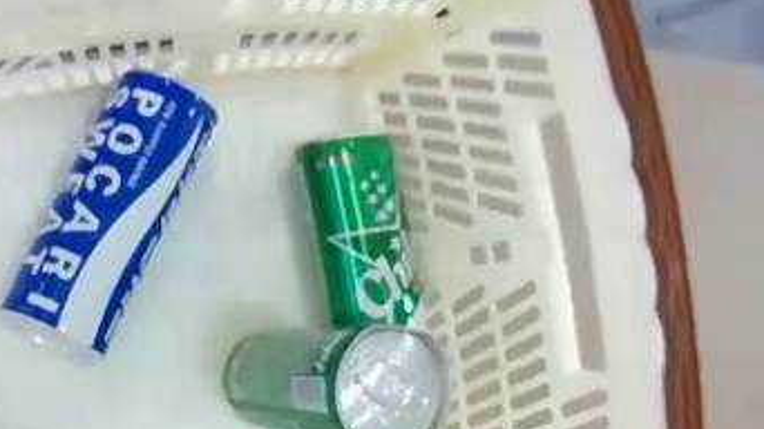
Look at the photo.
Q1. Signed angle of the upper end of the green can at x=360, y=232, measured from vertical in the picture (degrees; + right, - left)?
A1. -12

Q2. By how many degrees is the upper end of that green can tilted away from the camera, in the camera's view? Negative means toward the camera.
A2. 5

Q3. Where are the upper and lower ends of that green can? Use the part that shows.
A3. x=339, y=138 and x=379, y=327

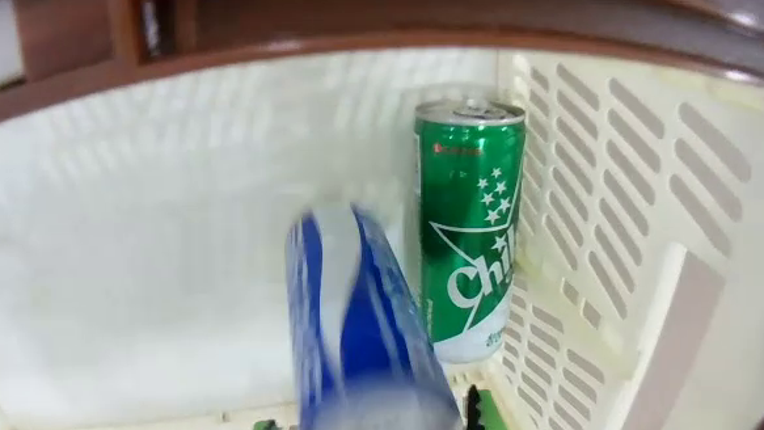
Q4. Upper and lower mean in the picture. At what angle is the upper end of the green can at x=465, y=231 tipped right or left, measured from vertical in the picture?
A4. Right by 1 deg

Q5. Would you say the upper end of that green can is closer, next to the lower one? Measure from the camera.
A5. Yes

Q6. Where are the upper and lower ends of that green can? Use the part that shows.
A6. x=465, y=100 and x=460, y=361

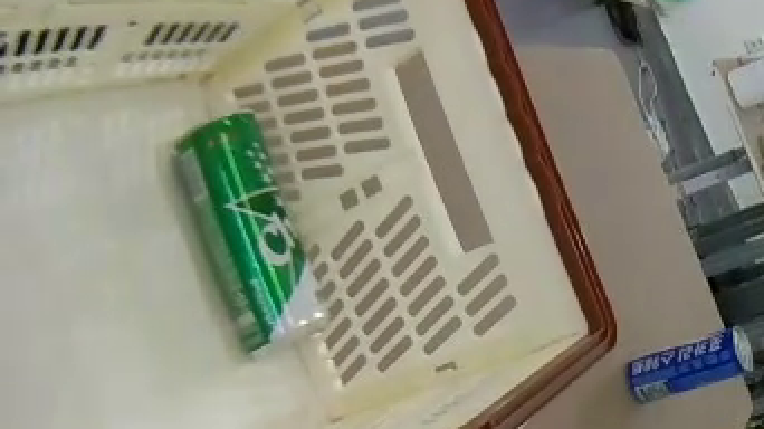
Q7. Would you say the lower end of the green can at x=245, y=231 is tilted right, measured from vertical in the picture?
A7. Yes

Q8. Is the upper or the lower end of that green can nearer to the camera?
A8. Lower

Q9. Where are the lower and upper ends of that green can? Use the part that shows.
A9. x=285, y=340 and x=211, y=121

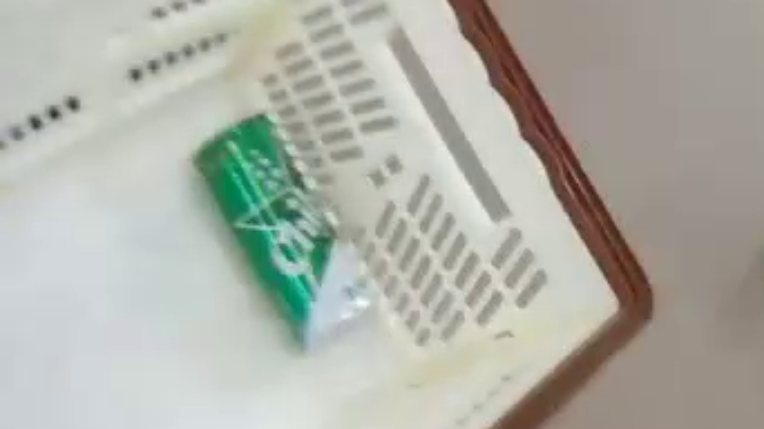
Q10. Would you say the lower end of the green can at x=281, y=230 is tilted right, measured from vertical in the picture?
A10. Yes

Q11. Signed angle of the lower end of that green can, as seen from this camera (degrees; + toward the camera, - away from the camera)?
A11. 8

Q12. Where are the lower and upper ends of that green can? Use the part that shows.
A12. x=345, y=326 and x=222, y=132

